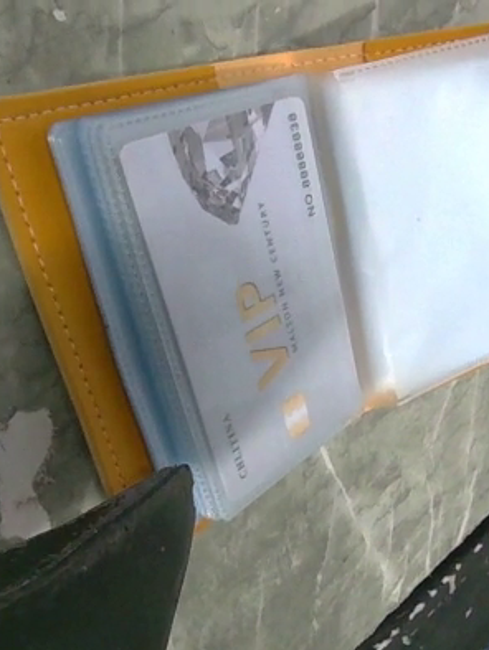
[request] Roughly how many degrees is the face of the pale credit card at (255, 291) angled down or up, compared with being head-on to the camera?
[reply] 6° down
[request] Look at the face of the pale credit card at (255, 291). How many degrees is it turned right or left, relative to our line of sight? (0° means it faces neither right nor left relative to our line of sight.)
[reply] 43° right
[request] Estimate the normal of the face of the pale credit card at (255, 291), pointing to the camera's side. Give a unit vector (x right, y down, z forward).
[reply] x=0.67, y=0.10, z=-0.74
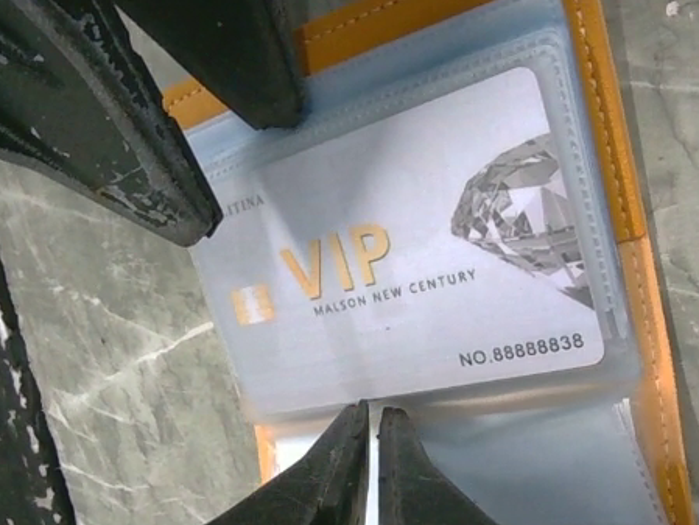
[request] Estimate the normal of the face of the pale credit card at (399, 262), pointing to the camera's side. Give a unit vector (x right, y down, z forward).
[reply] x=-0.49, y=0.13, z=-0.86
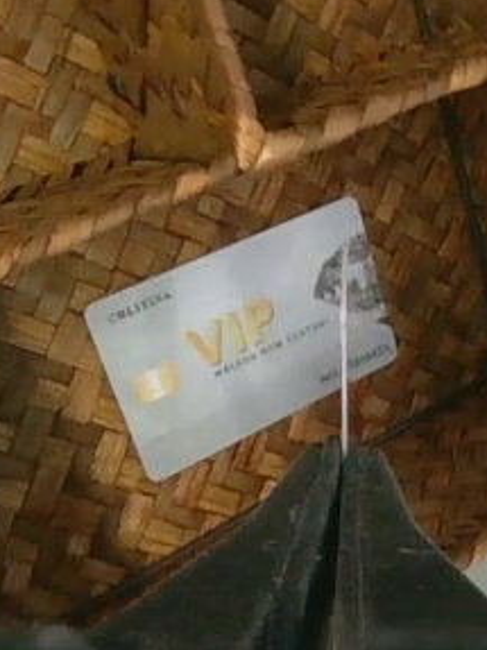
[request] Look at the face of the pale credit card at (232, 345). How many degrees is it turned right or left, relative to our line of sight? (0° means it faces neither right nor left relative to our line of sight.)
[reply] 23° right
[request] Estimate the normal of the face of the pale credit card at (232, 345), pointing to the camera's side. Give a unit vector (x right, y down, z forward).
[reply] x=0.40, y=0.17, z=-0.90
